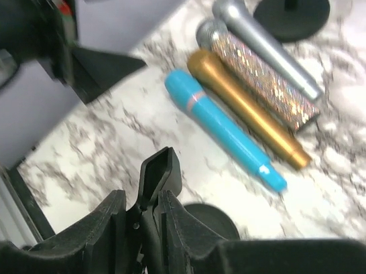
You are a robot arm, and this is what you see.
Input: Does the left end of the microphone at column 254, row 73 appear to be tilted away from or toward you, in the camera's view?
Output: Away
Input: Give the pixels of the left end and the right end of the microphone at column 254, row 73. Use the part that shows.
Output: column 200, row 24 and column 308, row 123
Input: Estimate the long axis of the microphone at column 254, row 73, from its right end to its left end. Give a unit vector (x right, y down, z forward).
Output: [-0.57, -0.72, 0.41]
